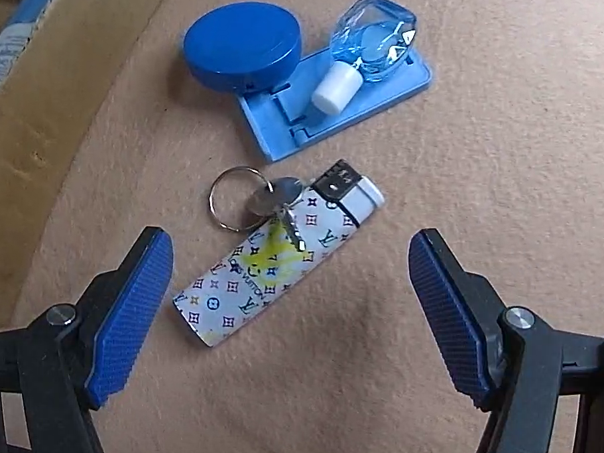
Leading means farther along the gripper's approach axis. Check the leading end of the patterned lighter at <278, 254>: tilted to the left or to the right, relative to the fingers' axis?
to the right
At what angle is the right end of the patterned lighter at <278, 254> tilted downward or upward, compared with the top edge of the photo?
39 degrees upward
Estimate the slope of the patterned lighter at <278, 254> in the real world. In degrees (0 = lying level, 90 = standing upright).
0 degrees
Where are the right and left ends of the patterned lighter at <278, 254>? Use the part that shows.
<368, 177> and <185, 326>
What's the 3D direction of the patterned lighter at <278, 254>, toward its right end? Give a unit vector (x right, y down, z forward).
(0.76, -0.64, 0.07)
